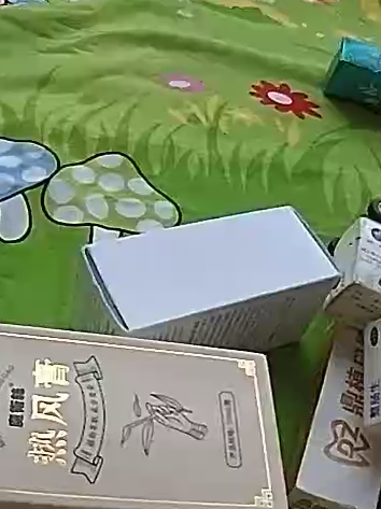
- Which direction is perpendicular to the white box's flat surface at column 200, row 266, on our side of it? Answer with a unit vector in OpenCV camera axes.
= x=0.23, y=-0.65, z=-0.73
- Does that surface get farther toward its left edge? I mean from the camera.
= no
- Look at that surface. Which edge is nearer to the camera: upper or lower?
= lower
